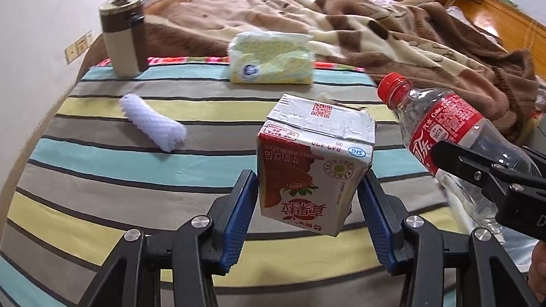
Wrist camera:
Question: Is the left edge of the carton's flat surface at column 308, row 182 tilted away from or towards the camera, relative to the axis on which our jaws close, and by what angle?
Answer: 10° away from the camera

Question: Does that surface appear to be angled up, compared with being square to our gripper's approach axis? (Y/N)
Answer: N

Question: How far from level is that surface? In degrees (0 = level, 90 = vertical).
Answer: 81°

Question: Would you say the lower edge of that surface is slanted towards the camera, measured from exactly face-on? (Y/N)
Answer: N

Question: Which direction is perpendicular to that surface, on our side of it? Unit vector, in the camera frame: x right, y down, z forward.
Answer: [-0.29, 0.60, -0.75]

